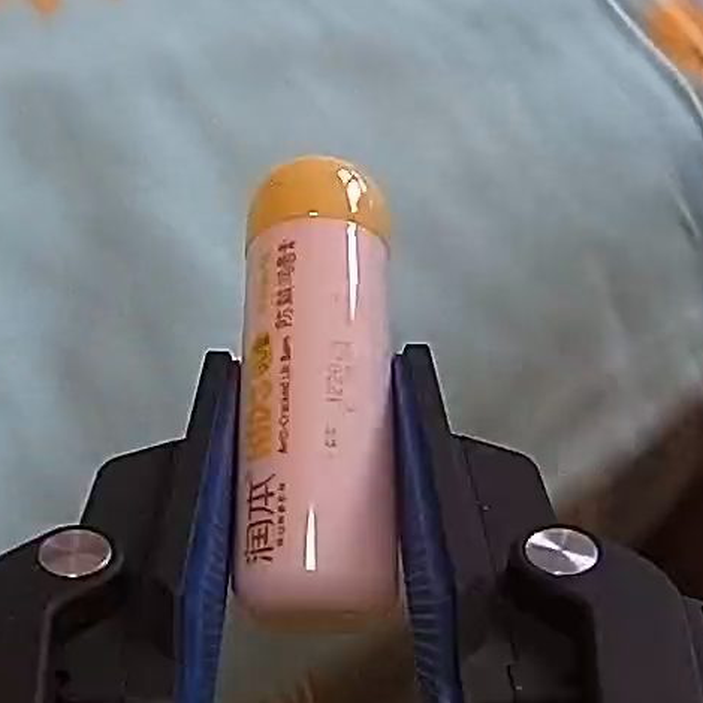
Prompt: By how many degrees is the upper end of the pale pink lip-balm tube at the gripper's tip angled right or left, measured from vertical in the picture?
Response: Right by 2 degrees

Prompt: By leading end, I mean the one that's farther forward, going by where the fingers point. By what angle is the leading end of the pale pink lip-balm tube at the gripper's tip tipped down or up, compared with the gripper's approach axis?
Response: Up by 30 degrees

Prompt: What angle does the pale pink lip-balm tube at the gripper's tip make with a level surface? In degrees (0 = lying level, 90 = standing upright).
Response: 2 degrees

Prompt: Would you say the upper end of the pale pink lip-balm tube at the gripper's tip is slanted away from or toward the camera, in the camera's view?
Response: Away from the camera

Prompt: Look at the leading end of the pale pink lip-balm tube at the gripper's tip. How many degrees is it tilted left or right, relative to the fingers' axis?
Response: Right by 2 degrees

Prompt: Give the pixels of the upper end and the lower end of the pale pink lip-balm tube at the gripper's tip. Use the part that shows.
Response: column 324, row 157 and column 308, row 621

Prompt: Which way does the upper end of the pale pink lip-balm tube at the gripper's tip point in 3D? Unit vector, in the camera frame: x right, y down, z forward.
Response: (0.01, -0.85, 0.53)

